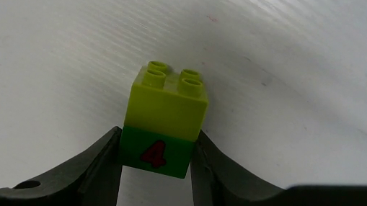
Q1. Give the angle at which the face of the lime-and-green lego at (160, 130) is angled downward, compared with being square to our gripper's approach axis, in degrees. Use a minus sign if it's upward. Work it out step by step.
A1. Normal (right, down, forward): (0.00, 0.32, -0.95)
Fingers: (-0.03, -0.78, 0.63)
Result: -32

